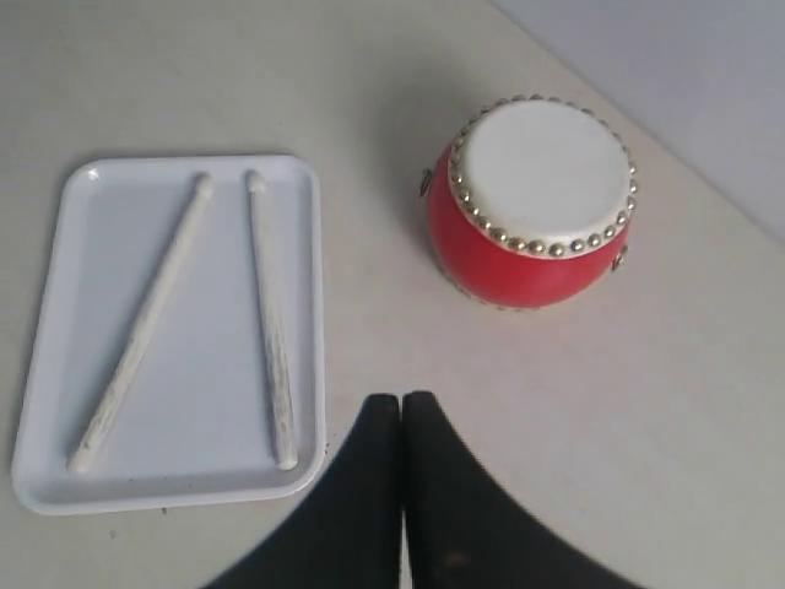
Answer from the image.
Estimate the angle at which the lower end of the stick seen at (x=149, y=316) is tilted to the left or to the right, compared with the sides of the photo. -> 23 deg to the left.
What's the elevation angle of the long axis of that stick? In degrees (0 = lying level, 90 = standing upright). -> 0 deg.
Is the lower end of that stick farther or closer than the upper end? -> Closer.
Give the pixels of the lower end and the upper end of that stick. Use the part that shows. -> (x=80, y=473) and (x=209, y=176)
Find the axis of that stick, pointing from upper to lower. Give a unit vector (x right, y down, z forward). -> [-0.22, 0.89, -0.39]
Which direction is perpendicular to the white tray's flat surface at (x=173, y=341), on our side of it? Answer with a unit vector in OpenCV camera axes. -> [0.06, -0.39, -0.92]
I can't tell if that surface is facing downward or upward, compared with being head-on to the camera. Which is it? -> Upward.
